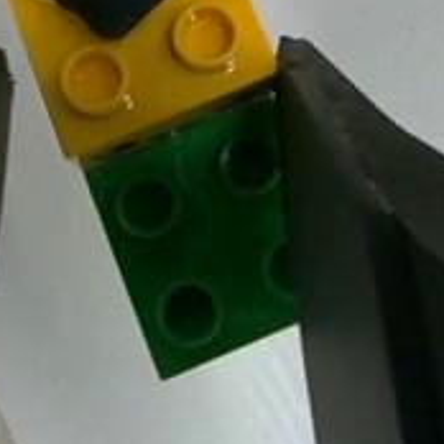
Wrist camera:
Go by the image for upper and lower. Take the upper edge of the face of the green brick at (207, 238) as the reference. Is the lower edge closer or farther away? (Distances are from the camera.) farther away
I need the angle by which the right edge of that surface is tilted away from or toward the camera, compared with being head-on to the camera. 5° away
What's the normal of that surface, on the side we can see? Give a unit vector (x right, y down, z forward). x=0.10, y=0.29, z=-0.95
